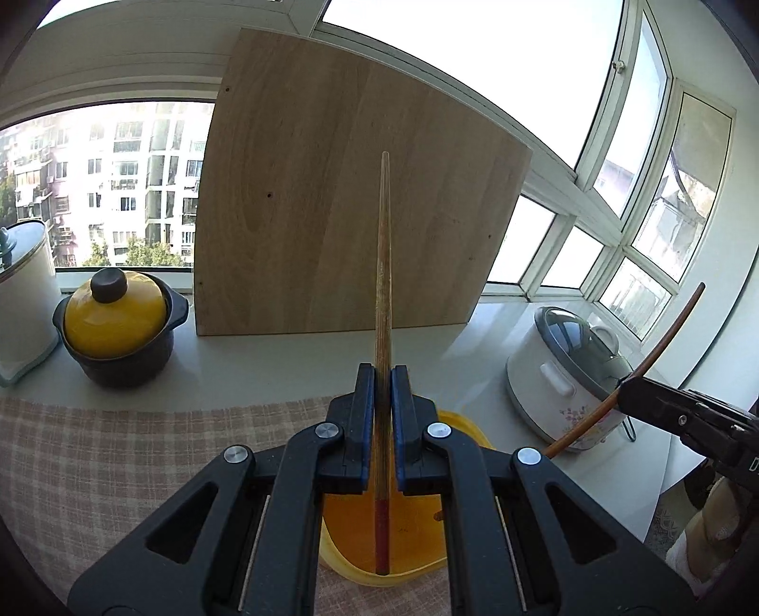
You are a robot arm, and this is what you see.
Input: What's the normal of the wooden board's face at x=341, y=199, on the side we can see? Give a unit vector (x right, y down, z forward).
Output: [0.46, 0.52, -0.72]
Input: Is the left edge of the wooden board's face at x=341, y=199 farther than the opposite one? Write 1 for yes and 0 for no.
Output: 0
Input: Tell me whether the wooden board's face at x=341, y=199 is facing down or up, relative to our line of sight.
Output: Down
